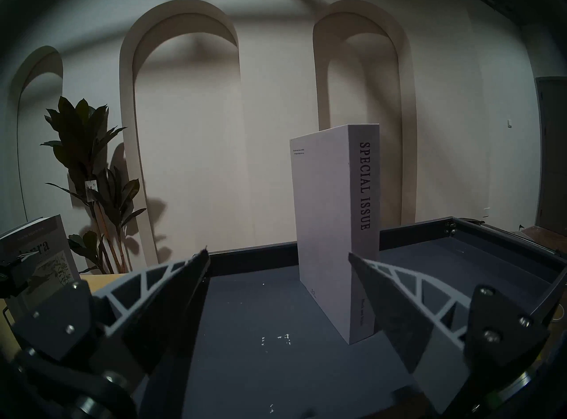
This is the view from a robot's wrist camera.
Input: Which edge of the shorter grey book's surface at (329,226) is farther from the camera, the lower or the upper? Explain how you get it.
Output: Normal (right, down, forward): x=-0.94, y=0.17, z=-0.29
Result: lower
